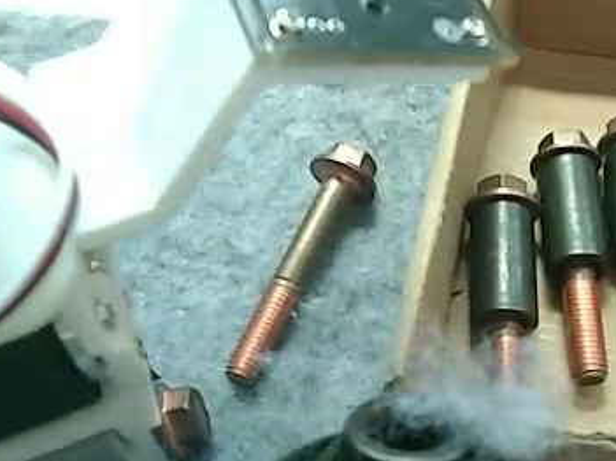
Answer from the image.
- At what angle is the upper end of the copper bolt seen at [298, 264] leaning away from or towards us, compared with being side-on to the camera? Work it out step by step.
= Ends: upper [359, 147]; lower [236, 382]
Axis, lower to upper (right, down, forward): (0.43, -0.81, 0.39)
Result: 21° away from us
